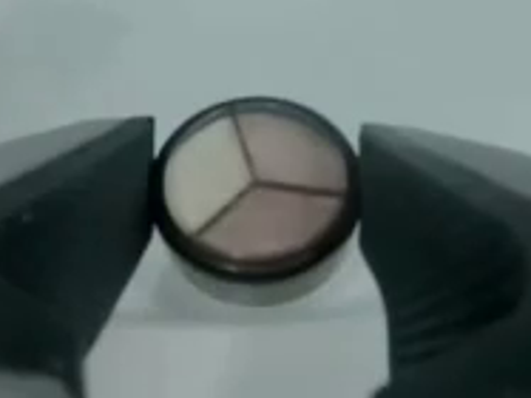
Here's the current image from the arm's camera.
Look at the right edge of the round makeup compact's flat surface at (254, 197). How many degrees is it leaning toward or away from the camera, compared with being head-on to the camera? toward by 5 degrees
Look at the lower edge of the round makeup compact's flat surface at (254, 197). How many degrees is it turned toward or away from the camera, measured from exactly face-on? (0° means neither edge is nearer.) toward by 10 degrees
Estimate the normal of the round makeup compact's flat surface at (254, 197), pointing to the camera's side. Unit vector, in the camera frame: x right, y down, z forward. [-0.06, -0.16, -0.98]
